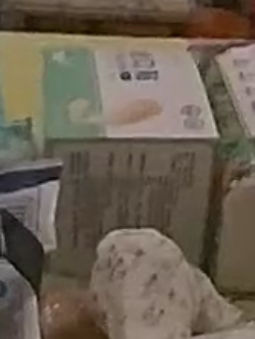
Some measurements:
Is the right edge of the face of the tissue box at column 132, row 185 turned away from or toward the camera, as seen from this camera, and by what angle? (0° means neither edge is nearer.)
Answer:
Away from the camera by 6°
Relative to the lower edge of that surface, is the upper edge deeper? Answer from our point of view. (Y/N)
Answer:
N
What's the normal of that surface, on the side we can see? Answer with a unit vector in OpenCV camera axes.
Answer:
(0.09, 0.46, -0.88)
